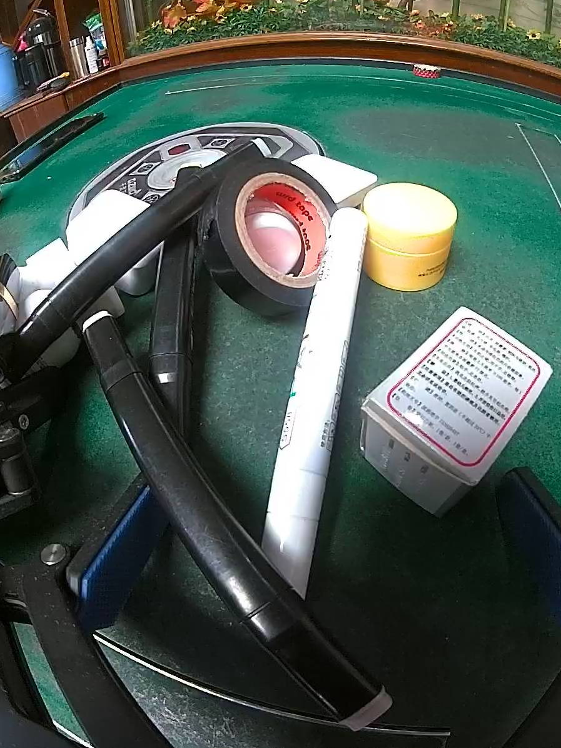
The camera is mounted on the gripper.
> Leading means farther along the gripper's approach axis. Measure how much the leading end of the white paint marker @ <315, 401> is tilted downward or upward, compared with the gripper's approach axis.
up by 50 deg
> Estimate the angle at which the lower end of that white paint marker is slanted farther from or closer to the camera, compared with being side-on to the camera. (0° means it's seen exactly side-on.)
closer by 24 deg
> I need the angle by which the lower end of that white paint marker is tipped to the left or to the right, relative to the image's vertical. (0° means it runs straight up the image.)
left by 11 deg
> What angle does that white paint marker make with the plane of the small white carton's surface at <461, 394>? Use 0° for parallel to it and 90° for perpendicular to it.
10 deg
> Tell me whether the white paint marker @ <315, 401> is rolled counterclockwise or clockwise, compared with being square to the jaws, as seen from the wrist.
CW
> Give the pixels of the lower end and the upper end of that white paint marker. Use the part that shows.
<278, 593> and <354, 208>
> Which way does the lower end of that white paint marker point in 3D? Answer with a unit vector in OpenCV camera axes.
(-0.22, 0.91, -0.36)
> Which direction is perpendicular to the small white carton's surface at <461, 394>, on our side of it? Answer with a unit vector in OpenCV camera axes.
(-0.12, -0.55, -0.83)
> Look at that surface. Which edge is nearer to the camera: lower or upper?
lower
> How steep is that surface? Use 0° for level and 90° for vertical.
0 deg
